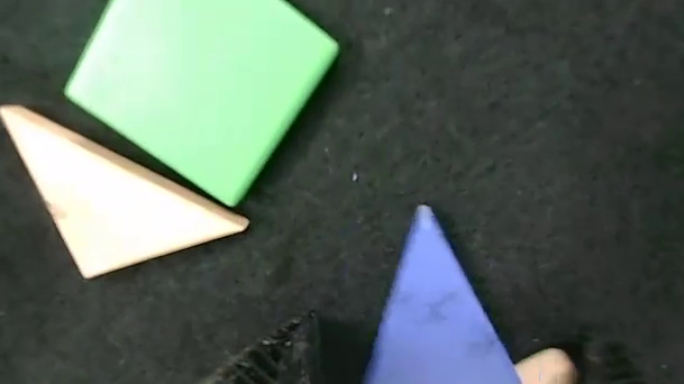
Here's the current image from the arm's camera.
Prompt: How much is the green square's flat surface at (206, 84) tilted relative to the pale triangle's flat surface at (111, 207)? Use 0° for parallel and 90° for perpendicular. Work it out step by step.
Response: Normal (right, down, forward): x=-0.01, y=0.26, z=-0.97
Other normal: x=-0.03, y=0.23, z=-0.97
Result: 2 degrees

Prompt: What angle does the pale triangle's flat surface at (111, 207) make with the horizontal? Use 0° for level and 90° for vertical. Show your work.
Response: Normal (right, down, forward): x=-0.03, y=0.23, z=-0.97
Up: x=0.00, y=0.25, z=-0.97
Result: 2 degrees

